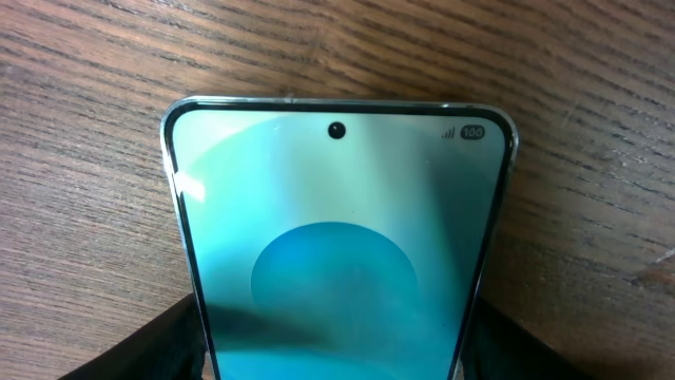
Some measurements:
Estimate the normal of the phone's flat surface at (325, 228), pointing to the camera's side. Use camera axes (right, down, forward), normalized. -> x=-0.01, y=0.39, z=-0.92
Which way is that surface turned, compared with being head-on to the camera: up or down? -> down
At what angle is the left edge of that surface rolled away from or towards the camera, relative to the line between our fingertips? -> 0 degrees
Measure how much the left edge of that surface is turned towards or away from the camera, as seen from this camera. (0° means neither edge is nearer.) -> away by 3 degrees
